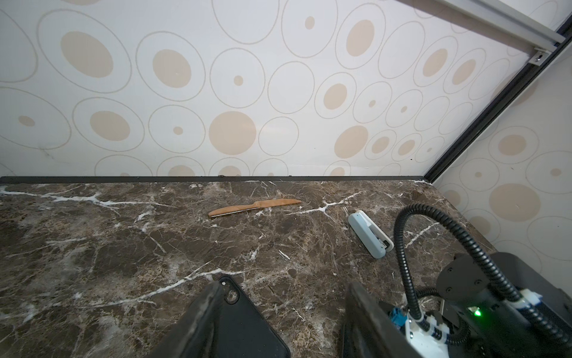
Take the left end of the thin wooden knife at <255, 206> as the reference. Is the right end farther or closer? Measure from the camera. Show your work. Ends: right <300, 198>; left <208, 213>
Axis, left to right (right, down, forward): x=0.88, y=-0.09, z=0.47
Result: Farther.
